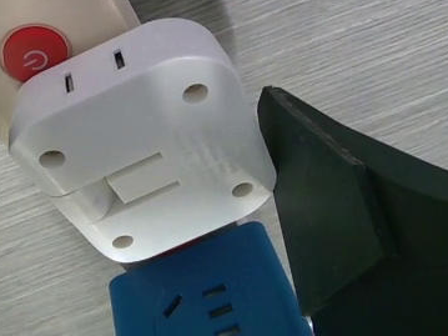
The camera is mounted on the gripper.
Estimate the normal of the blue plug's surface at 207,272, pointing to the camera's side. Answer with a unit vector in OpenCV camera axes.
x=-0.16, y=-0.51, z=-0.85

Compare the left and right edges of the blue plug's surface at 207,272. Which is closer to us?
the right edge

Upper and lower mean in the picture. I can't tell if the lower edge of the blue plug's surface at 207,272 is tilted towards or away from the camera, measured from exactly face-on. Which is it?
towards

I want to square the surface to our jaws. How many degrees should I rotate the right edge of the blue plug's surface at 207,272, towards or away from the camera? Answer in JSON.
{"turn": "away", "degrees": 18}

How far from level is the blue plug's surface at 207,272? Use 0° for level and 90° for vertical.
85°

